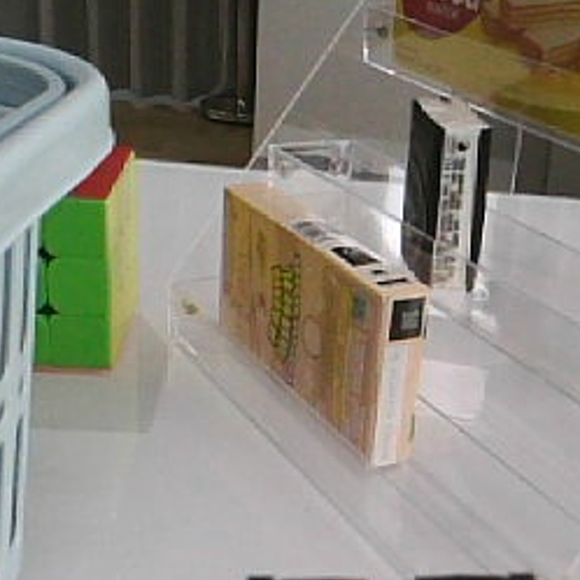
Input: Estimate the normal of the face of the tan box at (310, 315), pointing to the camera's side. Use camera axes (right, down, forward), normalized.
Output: (-0.88, 0.12, -0.46)
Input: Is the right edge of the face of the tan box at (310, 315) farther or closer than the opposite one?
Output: closer
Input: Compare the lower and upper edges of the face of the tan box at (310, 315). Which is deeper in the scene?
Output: lower
